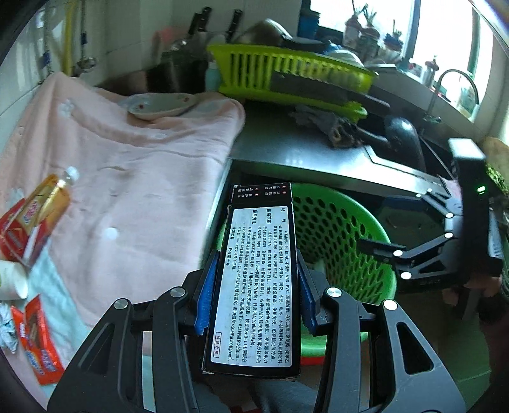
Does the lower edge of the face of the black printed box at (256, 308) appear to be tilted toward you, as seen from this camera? yes
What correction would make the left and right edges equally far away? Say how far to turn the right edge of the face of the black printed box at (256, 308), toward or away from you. turn it 7° away from me
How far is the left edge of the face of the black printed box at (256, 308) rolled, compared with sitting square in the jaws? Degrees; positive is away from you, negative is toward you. 7
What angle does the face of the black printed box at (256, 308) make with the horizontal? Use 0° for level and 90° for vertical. 11°
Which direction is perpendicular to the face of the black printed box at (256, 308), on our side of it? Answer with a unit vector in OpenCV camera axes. (-0.12, -0.74, -0.67)
